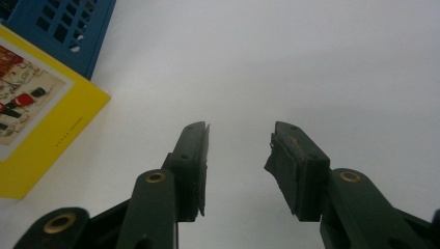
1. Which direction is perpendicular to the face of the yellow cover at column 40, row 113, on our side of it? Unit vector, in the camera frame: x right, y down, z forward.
(0.67, 0.53, -0.53)
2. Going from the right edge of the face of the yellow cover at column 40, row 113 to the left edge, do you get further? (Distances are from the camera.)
no
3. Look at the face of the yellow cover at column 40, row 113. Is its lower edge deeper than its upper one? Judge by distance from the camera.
yes
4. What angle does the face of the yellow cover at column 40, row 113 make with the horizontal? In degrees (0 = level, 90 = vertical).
90 degrees
